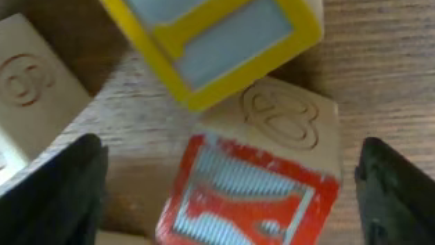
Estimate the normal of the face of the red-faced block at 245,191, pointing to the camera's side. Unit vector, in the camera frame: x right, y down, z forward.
[-0.19, 0.46, -0.87]
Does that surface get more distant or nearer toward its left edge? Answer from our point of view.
More distant.
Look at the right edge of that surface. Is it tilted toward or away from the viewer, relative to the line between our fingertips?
Toward.
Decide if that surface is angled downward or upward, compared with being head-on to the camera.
Down.
